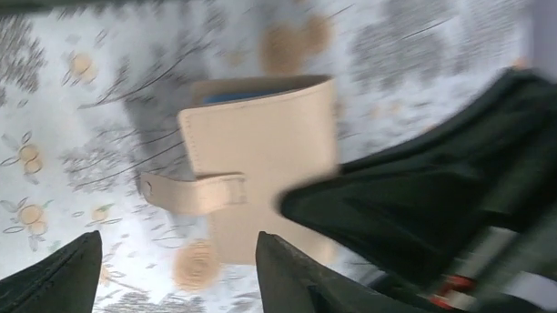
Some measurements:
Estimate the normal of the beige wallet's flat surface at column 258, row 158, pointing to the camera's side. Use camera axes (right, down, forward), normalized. (0.04, 0.48, -0.88)
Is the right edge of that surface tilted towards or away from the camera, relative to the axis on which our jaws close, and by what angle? towards the camera by 9 degrees
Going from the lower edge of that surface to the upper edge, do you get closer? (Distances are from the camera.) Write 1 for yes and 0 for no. 1
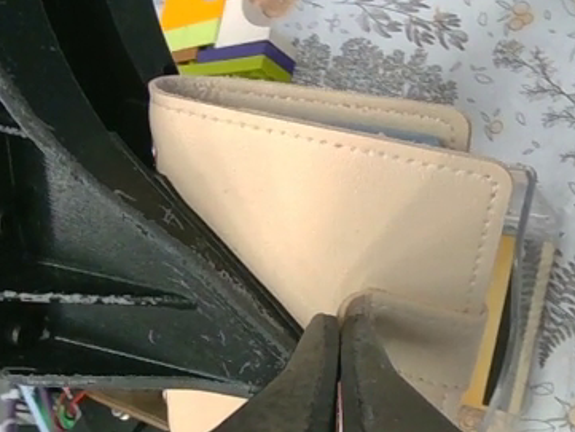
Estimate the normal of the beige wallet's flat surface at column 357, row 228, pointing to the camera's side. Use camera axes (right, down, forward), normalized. (-0.40, 0.40, -0.83)
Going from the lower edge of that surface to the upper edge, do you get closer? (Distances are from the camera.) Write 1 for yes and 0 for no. 1
